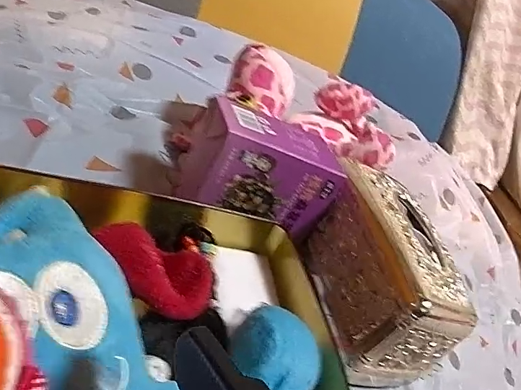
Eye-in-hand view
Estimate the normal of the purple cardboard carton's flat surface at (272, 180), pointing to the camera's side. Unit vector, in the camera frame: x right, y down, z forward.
(0.25, 0.58, -0.78)
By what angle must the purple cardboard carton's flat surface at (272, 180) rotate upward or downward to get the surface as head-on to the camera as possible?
turn it 35° upward
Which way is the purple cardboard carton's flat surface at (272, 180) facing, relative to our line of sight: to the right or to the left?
to the right
